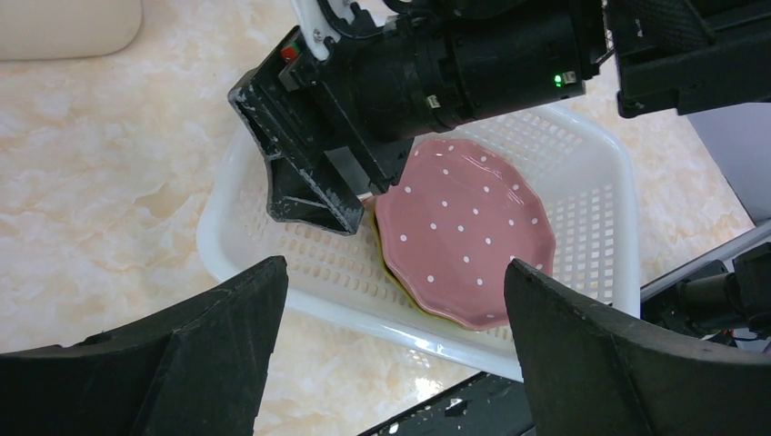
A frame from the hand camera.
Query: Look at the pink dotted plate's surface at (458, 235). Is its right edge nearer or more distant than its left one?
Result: more distant
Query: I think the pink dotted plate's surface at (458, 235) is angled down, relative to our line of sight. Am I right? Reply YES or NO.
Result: NO
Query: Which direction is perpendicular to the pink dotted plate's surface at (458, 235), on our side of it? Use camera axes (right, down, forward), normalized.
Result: [0.34, -0.37, -0.87]
